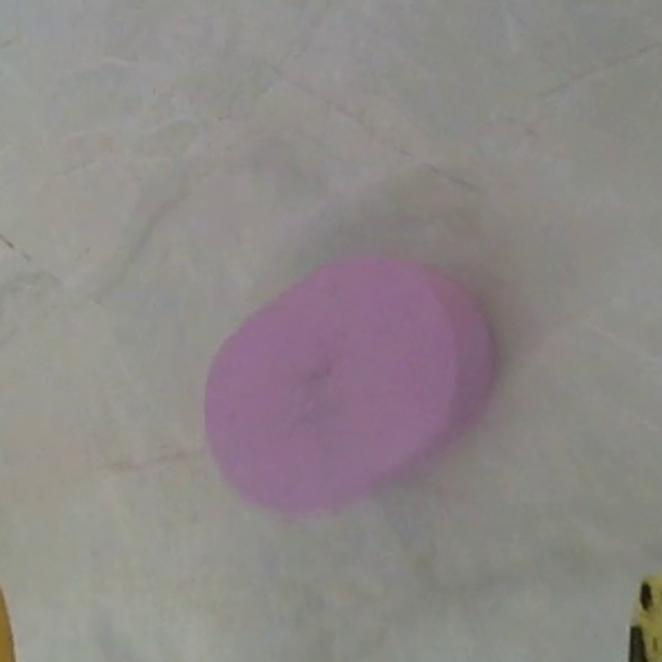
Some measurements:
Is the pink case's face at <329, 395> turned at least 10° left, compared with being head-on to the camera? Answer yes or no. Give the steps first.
Normal (right, down, forward): (-0.53, 0.03, -0.85)
Result: Yes
